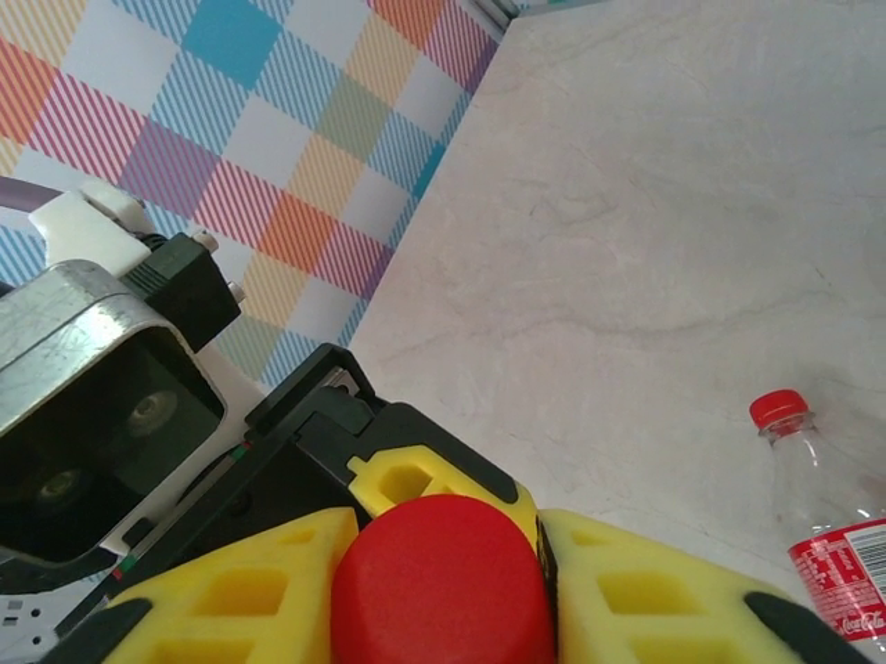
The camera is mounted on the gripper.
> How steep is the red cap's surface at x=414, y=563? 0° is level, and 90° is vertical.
45°
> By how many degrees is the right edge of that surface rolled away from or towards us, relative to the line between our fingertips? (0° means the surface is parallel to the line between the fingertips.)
6° towards us
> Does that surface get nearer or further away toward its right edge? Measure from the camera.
Nearer
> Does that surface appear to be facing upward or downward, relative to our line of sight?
Upward
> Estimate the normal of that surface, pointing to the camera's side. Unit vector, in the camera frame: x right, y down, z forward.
(-0.11, -0.79, -0.60)
